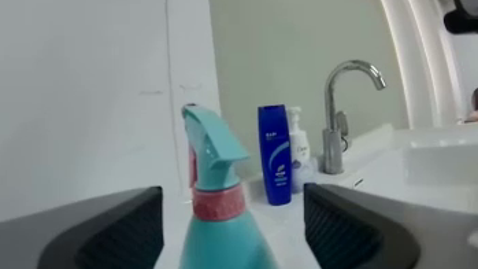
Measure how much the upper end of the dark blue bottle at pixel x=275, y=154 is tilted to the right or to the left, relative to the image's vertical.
to the left by 5 degrees

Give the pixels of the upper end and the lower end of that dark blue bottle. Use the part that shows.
x=270, y=106 and x=279, y=204

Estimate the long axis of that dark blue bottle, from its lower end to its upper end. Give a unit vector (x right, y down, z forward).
x=-0.09, y=-0.99, z=-0.05

